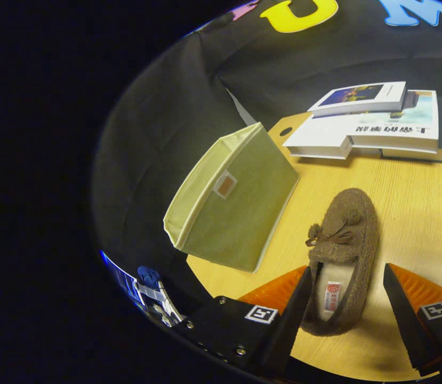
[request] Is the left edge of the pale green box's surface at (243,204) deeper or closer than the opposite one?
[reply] closer
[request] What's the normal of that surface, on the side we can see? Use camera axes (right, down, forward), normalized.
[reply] [0.43, 0.06, -0.90]
